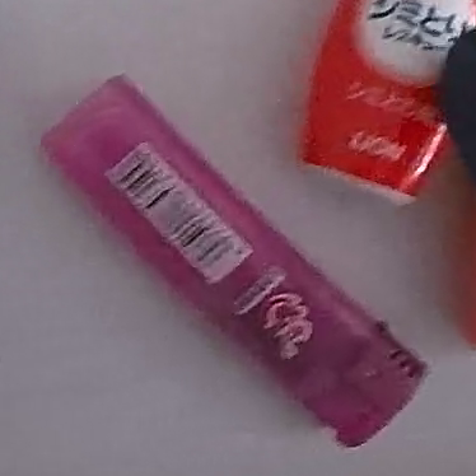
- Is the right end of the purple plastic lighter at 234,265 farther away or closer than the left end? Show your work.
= Ends: right 395,415; left 80,101
Axis, left to right (right, down, forward): x=0.68, y=0.72, z=0.13
Result: farther away
